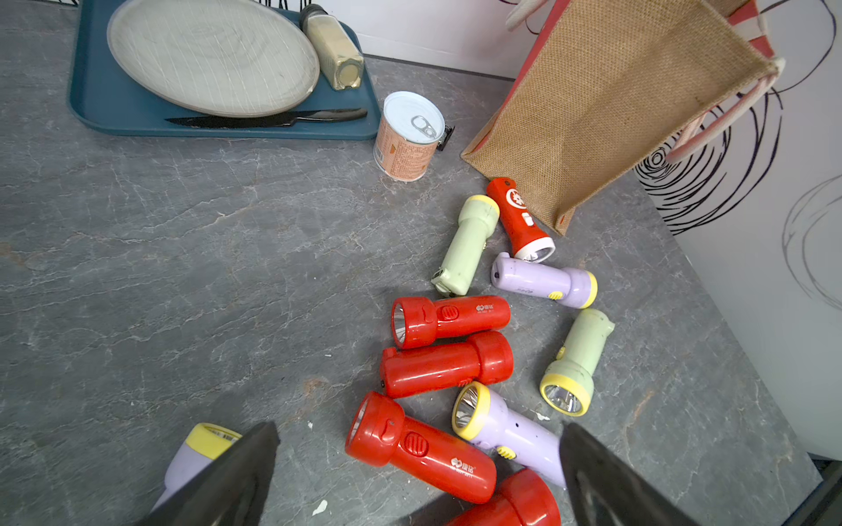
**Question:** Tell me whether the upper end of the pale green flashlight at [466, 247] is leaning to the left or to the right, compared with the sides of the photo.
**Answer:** to the right

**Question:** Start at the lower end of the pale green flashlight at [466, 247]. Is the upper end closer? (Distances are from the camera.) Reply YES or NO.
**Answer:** NO

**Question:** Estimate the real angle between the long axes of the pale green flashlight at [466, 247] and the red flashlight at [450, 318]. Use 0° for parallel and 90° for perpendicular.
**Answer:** 53°

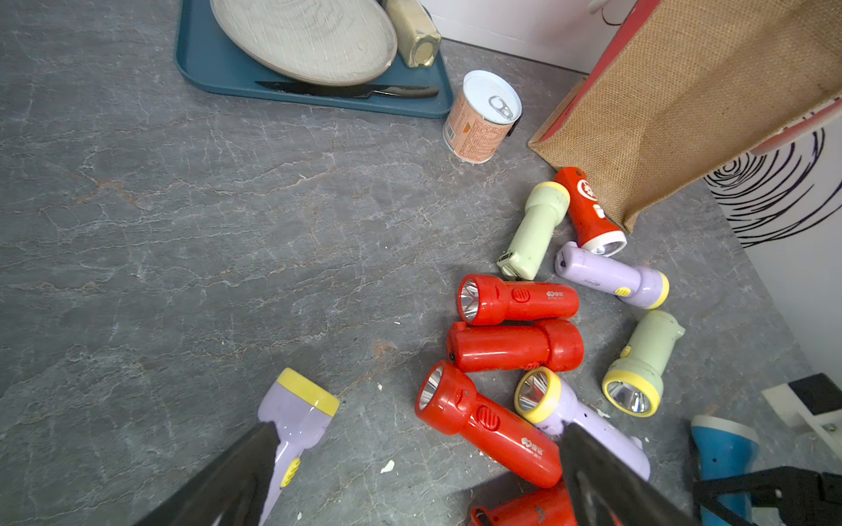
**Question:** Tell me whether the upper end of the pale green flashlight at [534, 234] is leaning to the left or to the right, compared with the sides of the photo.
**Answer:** to the right

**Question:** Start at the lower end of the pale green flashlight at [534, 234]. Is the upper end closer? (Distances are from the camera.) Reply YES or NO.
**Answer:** NO

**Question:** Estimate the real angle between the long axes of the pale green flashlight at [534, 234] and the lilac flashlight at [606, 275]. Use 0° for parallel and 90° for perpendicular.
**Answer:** 72°

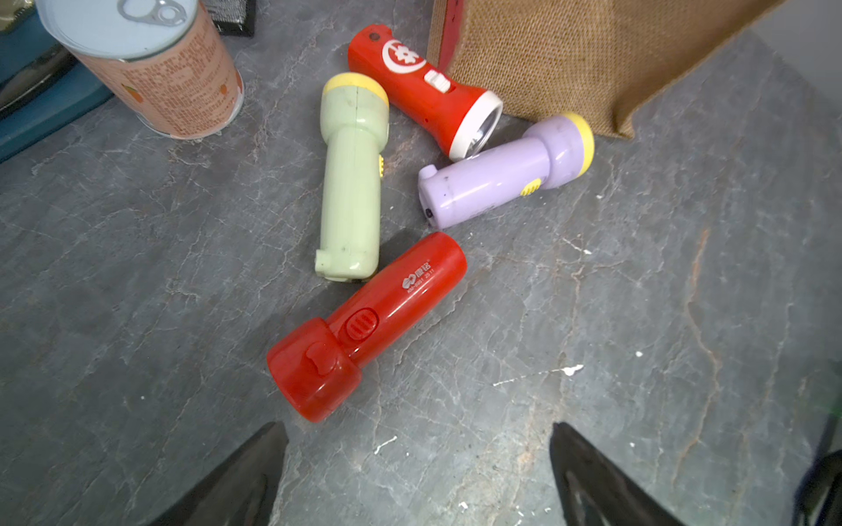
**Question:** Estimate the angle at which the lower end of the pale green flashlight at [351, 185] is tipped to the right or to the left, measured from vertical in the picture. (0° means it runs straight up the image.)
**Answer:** to the left by 2°

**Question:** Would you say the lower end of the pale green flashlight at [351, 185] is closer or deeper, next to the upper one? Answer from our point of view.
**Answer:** closer

